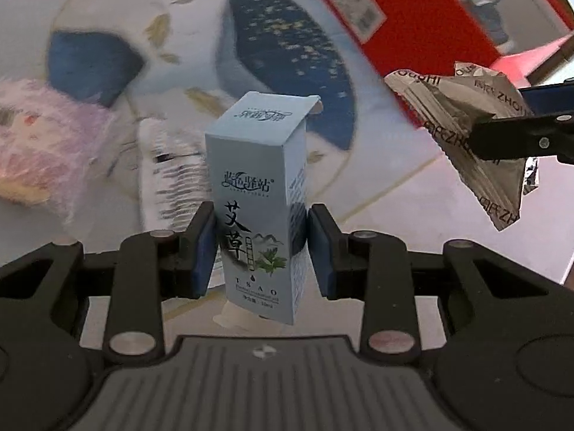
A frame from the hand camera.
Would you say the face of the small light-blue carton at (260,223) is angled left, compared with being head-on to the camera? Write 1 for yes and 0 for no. 1
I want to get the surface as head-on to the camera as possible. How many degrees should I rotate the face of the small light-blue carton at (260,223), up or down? turn it up by 38 degrees
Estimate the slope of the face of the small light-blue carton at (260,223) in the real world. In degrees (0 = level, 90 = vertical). 75 degrees
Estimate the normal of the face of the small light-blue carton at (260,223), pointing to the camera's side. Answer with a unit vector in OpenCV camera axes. x=-0.30, y=0.57, z=-0.76
